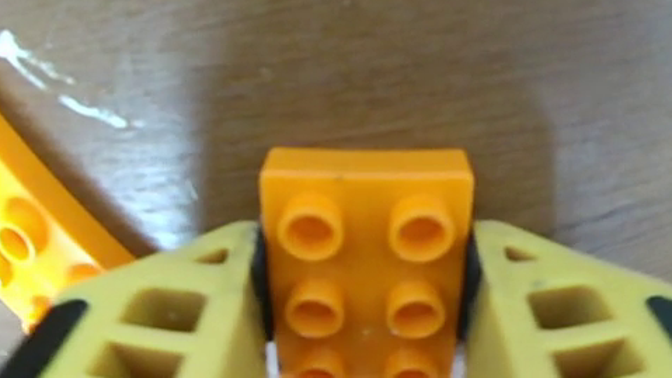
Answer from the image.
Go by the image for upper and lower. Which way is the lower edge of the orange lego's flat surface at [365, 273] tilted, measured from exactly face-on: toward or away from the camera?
away from the camera
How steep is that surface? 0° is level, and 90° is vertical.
7°
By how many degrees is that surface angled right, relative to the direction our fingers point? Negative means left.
2
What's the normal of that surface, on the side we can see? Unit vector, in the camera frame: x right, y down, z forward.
(-0.04, 0.36, -0.93)
